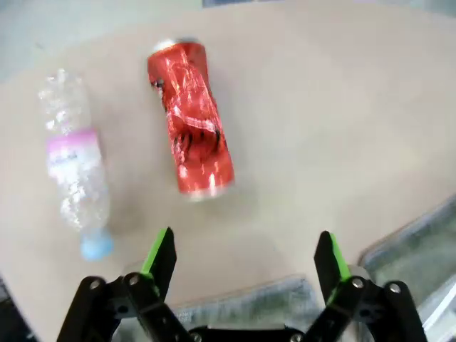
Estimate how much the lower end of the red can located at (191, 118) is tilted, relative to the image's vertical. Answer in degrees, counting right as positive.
15
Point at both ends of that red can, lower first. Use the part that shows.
(213, 196) and (170, 40)
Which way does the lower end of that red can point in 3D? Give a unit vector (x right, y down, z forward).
(0.26, 0.95, 0.15)
